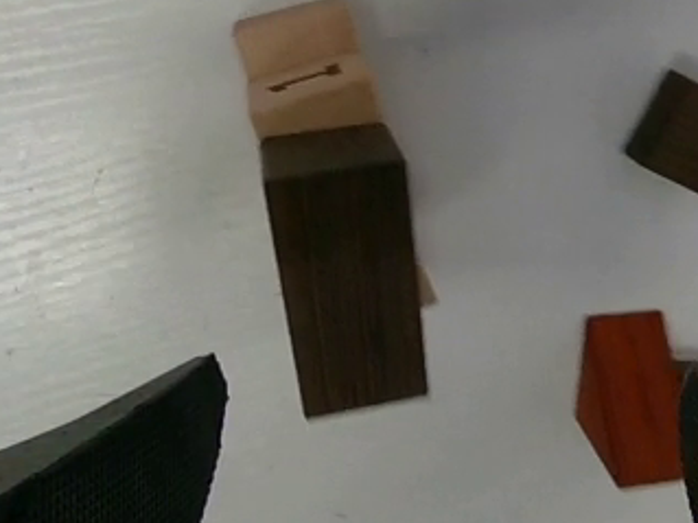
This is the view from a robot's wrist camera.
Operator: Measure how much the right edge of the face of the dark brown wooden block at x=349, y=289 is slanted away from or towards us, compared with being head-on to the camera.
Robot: 4 degrees away
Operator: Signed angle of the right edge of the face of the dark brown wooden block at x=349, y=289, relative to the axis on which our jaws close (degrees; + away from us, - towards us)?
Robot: 12
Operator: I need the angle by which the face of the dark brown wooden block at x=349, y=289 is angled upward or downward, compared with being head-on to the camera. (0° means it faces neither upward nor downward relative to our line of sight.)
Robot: 26 degrees down
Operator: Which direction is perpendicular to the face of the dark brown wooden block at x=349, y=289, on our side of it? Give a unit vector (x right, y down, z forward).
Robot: [0.06, 0.42, -0.91]
